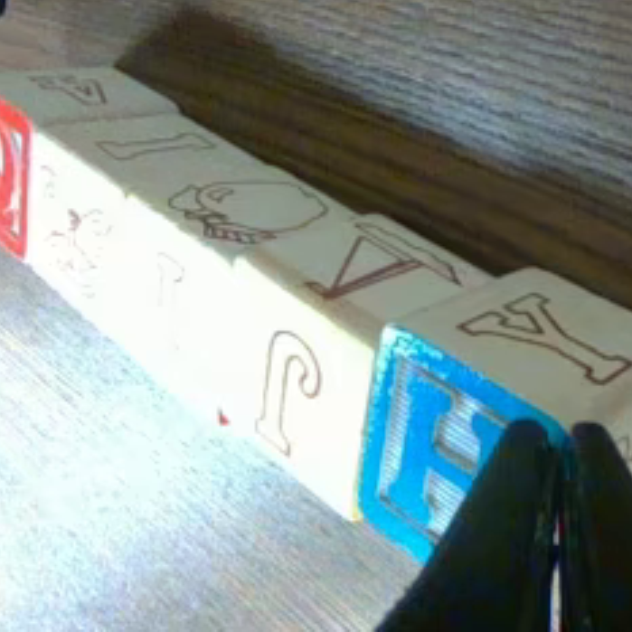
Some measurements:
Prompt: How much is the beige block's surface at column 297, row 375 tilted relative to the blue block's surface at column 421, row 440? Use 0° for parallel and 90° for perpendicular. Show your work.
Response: Normal (right, down, forward): (-0.76, 0.19, -0.62)
Other normal: (-0.75, 0.20, -0.63)
Result: 1 degree

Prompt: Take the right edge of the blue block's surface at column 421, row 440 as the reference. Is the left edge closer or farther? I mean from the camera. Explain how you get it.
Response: Normal (right, down, forward): (-0.75, 0.20, -0.63)
Result: farther

